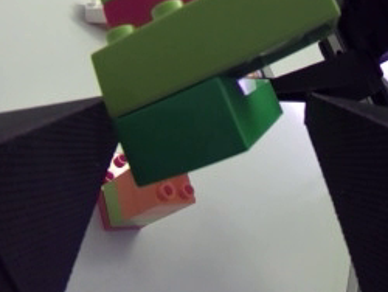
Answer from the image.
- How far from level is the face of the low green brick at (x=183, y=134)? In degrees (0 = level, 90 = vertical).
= 74 deg
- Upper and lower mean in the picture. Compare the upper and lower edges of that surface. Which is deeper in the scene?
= lower
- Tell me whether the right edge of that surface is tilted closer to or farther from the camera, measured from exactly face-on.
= closer
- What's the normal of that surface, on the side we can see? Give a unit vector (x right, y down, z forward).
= x=-0.28, y=0.30, z=-0.91
